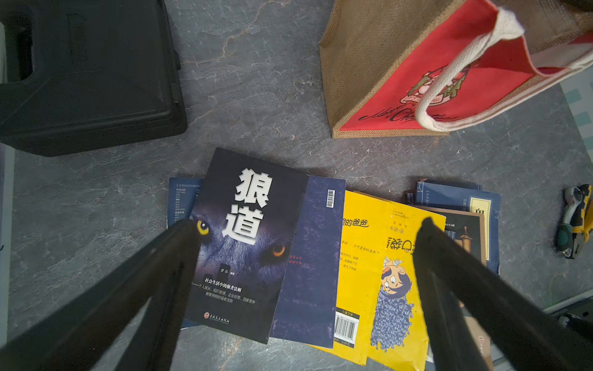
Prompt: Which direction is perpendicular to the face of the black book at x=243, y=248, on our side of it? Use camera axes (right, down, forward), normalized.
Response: [0.09, -0.21, -0.97]

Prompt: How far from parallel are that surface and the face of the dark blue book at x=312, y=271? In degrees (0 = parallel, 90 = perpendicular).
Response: 1°

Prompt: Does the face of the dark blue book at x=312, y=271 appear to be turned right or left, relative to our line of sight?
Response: right

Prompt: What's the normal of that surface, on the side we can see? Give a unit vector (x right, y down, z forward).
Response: [0.08, -0.22, -0.97]

